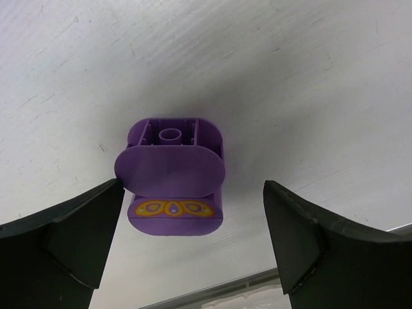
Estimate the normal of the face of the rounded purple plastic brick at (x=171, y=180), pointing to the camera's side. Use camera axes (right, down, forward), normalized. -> [-0.05, 0.50, -0.87]
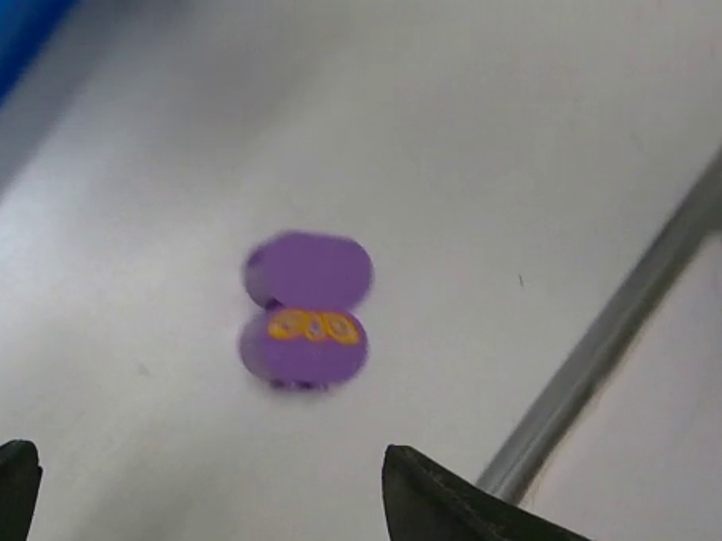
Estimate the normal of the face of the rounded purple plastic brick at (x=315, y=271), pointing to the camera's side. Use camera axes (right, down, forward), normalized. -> [0.44, -0.13, -0.89]
